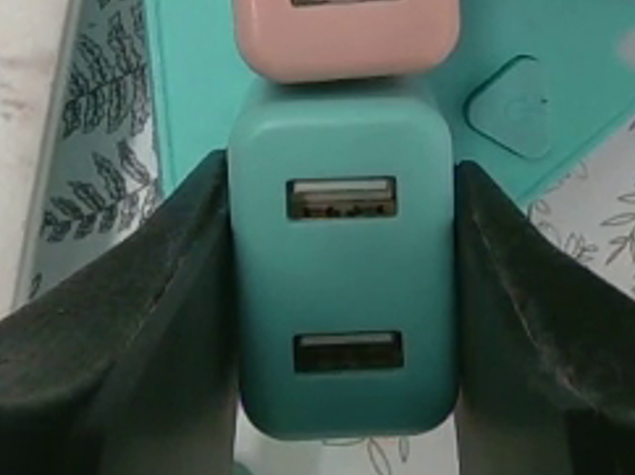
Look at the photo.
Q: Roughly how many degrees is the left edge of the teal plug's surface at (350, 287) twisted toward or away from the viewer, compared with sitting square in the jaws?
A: 3° toward the viewer
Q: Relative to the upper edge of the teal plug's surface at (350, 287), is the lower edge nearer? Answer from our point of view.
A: No
